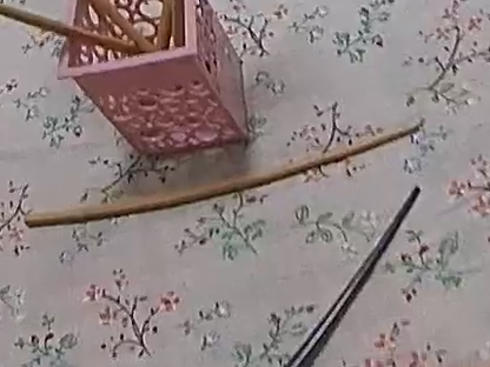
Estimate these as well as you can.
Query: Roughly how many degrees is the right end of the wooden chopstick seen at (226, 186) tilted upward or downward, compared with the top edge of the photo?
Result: 14 degrees up
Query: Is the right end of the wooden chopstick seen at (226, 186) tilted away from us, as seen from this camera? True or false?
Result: False
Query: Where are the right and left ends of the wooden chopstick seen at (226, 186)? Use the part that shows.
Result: (422, 125) and (25, 222)
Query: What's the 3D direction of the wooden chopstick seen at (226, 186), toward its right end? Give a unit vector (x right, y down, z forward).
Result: x=0.94, y=-0.28, z=-0.19
